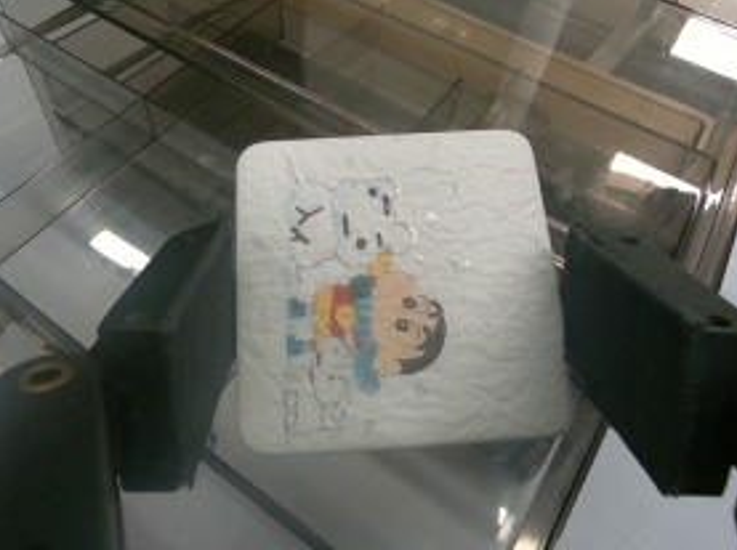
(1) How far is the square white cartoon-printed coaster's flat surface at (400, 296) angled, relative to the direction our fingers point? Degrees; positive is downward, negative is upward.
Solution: -37
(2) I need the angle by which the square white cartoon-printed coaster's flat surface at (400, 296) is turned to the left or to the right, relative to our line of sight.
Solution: right by 4 degrees
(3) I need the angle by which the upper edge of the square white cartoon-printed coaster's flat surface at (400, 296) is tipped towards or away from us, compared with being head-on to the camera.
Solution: away by 13 degrees
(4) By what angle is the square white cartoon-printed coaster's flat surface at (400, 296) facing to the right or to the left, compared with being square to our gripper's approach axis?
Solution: left by 1 degree
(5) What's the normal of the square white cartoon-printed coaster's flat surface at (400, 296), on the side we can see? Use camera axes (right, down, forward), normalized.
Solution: (0.02, -0.25, -0.97)
